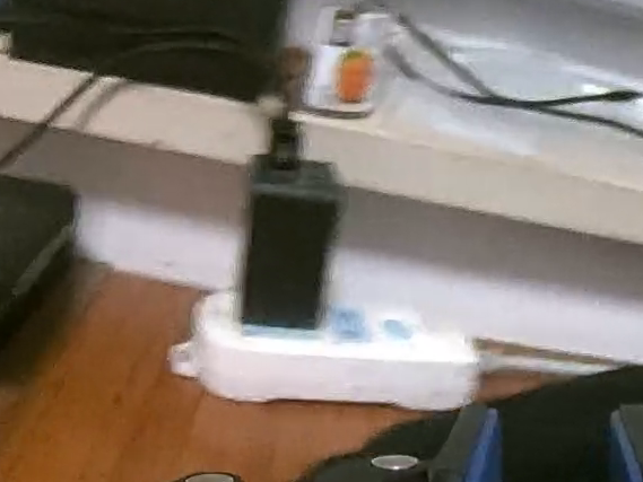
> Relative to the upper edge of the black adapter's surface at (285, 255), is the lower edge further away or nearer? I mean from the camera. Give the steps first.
Normal (right, down, forward): [0.09, 0.41, -0.91]
Result: Further away
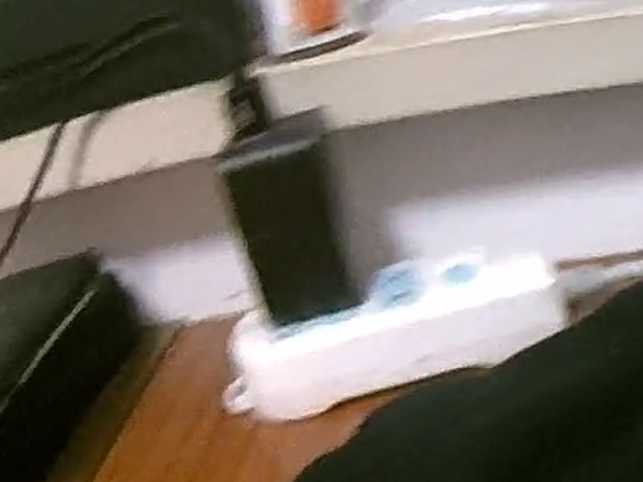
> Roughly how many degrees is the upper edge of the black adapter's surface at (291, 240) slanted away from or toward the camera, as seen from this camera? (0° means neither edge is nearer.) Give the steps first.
Normal (right, down, forward): [-0.05, 0.37, -0.93]
Result: 22 deg toward the camera
